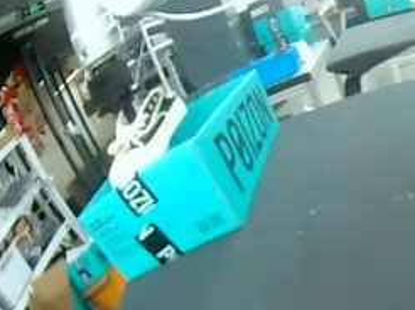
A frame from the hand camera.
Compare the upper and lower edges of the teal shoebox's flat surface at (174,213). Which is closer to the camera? upper
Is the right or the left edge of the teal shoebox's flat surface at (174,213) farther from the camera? left
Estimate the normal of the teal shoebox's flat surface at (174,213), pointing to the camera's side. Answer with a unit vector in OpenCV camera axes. (-0.27, 0.43, -0.86)
